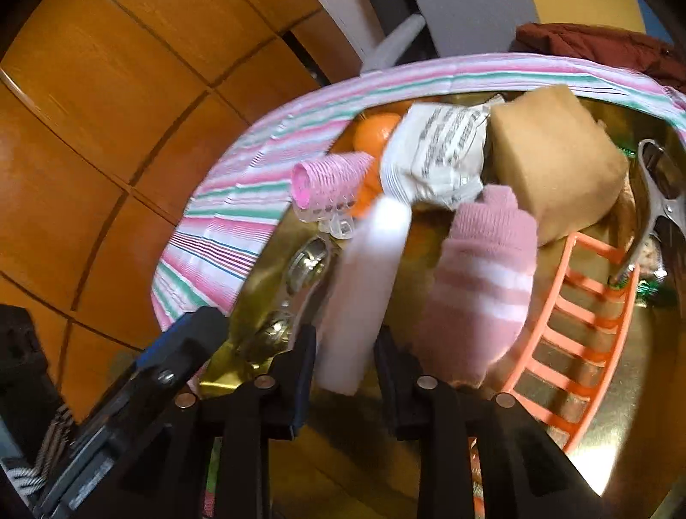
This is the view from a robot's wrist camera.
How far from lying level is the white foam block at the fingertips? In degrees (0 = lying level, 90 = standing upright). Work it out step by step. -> Ends: upper (390, 197); lower (331, 391)
Axis, lower to upper (right, down, forward): [0.30, -0.88, 0.36]
Up: [-0.52, -0.46, -0.72]
Result: 0 degrees.
